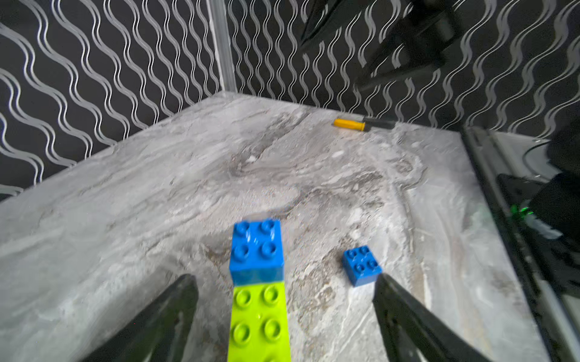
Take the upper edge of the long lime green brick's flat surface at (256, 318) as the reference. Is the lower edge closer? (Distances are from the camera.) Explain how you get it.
Normal (right, down, forward): (0.02, -0.74, -0.68)
Result: yes
